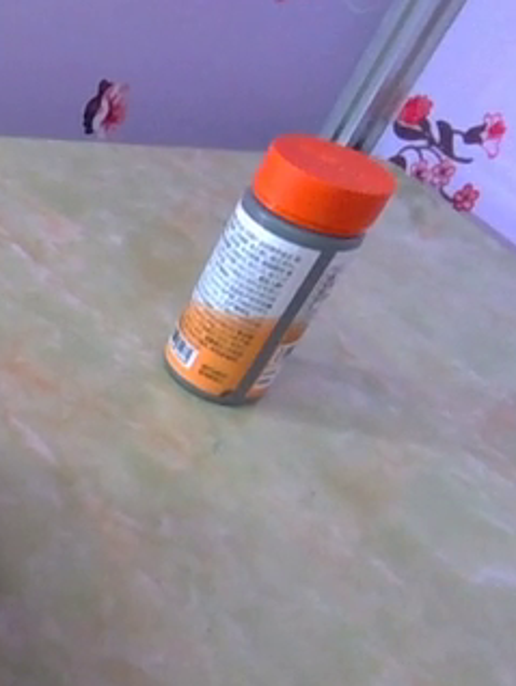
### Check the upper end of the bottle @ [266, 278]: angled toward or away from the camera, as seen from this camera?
Toward.

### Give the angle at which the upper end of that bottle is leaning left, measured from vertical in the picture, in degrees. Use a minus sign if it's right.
-30

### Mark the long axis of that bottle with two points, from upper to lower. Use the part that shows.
[341, 146] and [199, 395]

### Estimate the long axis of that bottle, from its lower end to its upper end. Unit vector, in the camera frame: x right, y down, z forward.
[0.42, -0.79, -0.45]

